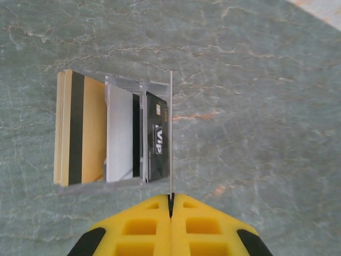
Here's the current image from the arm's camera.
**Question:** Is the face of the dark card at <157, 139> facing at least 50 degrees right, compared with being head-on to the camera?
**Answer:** yep

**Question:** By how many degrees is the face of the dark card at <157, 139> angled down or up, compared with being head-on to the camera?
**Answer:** 7 degrees up

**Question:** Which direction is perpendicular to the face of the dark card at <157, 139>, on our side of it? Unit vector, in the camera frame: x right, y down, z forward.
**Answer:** x=0.91, y=-0.08, z=-0.41

